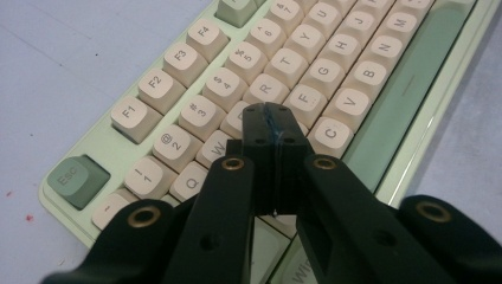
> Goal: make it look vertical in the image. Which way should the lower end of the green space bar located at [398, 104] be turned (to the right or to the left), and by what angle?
turn it right by 28°
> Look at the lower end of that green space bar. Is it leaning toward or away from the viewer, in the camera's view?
toward
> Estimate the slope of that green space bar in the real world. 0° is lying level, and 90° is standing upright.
0°
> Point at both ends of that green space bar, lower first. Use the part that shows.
[356, 182] and [451, 4]
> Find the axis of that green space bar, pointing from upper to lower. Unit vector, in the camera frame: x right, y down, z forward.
[-0.56, 0.79, -0.27]
